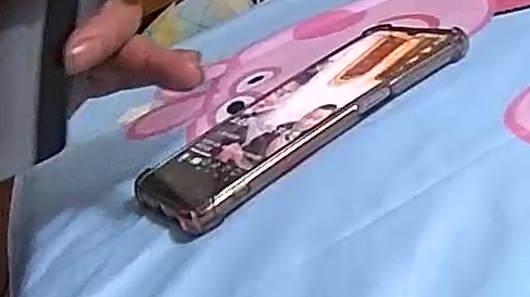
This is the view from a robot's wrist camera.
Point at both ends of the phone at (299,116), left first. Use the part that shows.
(147,221) and (458,20)
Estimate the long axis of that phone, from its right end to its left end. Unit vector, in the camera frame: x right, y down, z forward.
x=-0.80, y=0.50, z=-0.34
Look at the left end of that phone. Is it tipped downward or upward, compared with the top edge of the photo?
Down
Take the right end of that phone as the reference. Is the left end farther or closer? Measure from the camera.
Closer
